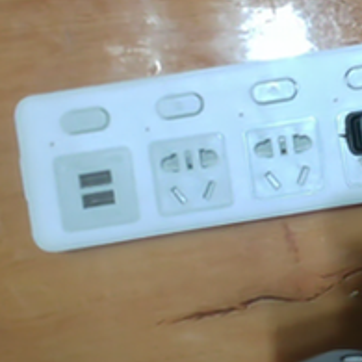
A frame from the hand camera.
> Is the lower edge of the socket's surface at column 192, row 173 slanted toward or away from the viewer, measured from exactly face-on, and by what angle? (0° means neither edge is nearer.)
4° away from the viewer
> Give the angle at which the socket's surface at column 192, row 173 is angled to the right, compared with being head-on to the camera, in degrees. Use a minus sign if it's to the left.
-8
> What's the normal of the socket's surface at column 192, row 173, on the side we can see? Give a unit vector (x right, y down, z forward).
(-0.15, 0.07, -0.99)
